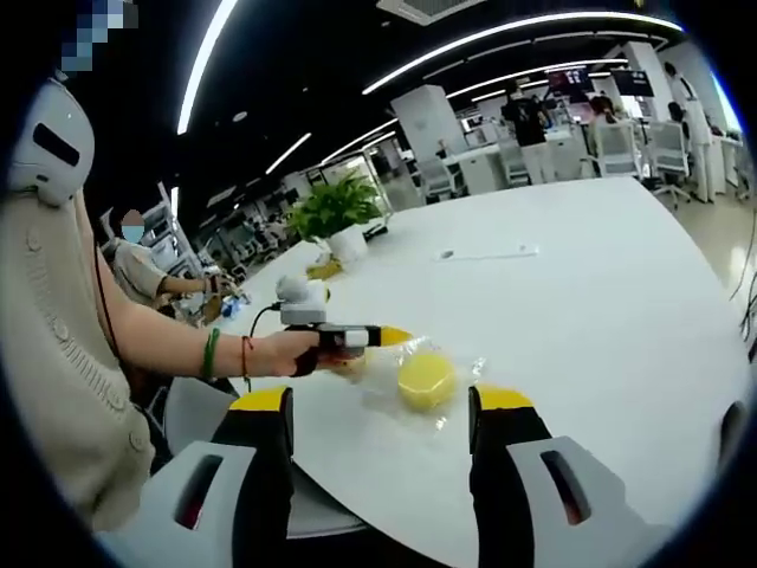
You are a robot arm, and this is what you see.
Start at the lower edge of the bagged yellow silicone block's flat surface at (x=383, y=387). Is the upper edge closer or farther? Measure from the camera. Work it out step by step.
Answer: Normal (right, down, forward): x=-0.41, y=-0.81, z=-0.41
Result: Farther.
